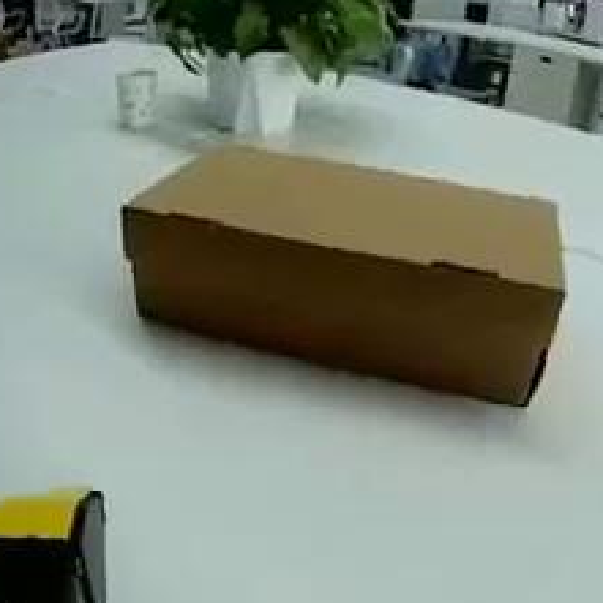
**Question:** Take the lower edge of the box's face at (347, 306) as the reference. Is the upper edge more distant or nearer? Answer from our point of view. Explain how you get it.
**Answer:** Normal (right, down, forward): x=-0.35, y=0.52, z=-0.78
Result: nearer

